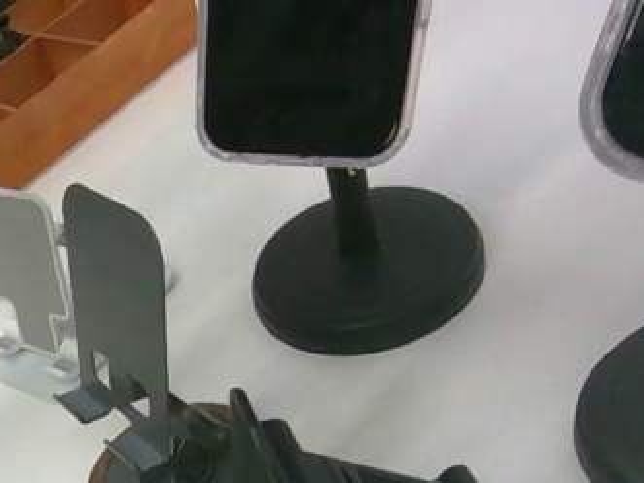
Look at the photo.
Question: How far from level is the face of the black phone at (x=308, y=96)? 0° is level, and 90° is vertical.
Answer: 65°

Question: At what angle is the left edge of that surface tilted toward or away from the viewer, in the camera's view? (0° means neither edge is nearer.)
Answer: Away by 13°

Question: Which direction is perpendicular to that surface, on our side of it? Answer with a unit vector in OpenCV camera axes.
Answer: (-0.21, 0.24, -0.95)

